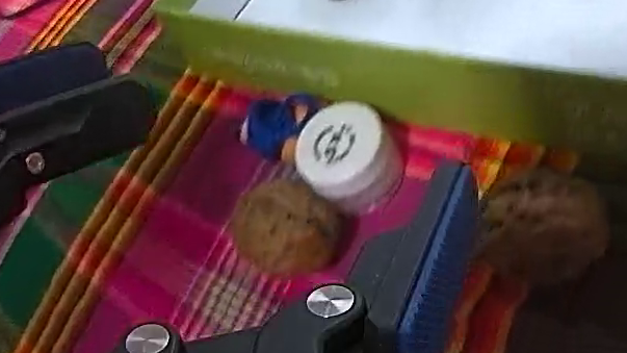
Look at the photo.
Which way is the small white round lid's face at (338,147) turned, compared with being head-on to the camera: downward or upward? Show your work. Normal (right, down, forward): [-0.46, -0.47, -0.75]
Result: Up
